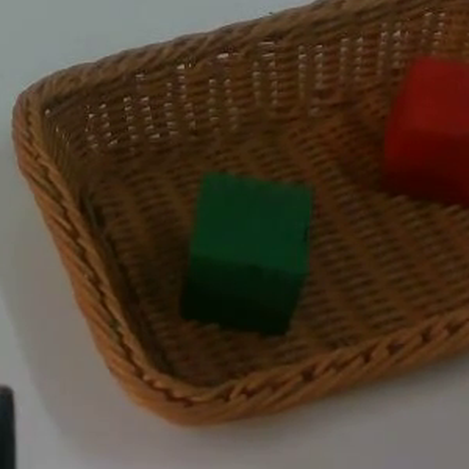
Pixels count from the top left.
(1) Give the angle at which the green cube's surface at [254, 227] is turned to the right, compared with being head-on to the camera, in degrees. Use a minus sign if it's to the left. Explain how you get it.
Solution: Normal (right, down, forward): [0.13, -0.62, -0.77]
Result: 10
